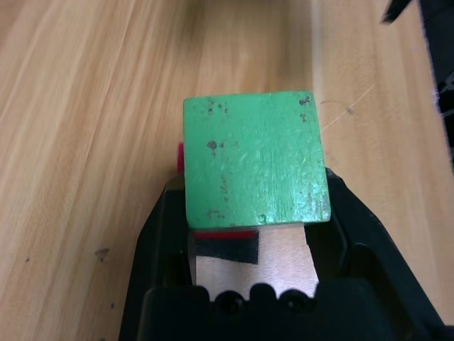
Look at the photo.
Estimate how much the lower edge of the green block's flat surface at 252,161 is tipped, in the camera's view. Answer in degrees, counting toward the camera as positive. 14
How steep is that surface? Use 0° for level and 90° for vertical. 11 degrees
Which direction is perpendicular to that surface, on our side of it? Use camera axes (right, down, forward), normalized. [0.02, -0.22, -0.98]
